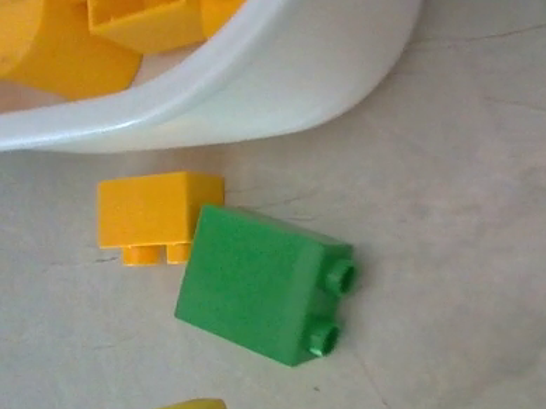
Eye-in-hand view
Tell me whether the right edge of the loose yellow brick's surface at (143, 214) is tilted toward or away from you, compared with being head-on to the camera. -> Toward me.
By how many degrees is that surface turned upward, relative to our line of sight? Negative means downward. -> 3
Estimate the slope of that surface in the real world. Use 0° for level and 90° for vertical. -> 1 degree.
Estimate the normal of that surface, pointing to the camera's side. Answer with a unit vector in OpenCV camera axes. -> x=-0.57, y=-0.05, z=-0.82
